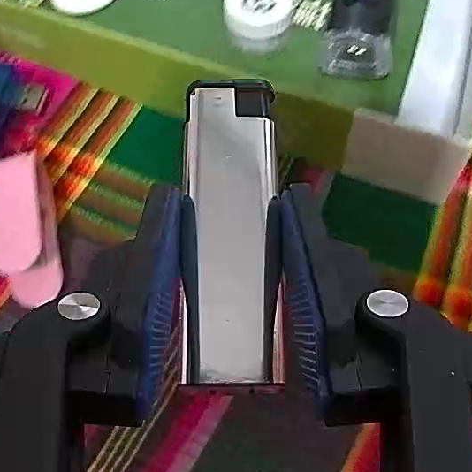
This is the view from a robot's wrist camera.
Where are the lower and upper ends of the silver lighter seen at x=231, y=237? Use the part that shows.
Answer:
x=232, y=392 and x=230, y=80
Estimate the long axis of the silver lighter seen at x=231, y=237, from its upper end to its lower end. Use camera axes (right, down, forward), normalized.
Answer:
[0.01, 0.95, -0.32]
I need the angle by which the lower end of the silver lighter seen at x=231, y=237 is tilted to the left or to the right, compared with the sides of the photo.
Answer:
0 degrees
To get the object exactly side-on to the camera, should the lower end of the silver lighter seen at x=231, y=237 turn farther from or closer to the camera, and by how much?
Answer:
turn it farther from the camera by 20 degrees
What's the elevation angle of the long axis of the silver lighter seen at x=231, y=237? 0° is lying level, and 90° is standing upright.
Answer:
7 degrees
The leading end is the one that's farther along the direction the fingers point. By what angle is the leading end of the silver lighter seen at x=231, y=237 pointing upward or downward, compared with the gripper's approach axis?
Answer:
upward by 39 degrees
